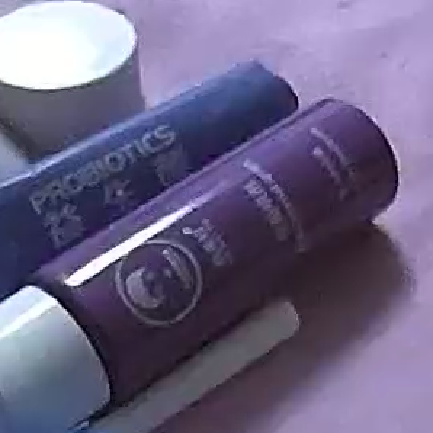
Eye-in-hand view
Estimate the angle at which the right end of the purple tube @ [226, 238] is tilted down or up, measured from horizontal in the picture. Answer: 37 degrees up
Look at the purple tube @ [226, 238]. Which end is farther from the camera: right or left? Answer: the right end
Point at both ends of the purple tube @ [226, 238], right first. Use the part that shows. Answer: [377, 126] and [75, 351]
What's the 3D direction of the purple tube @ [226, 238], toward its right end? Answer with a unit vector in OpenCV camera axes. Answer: (0.69, -0.50, 0.52)
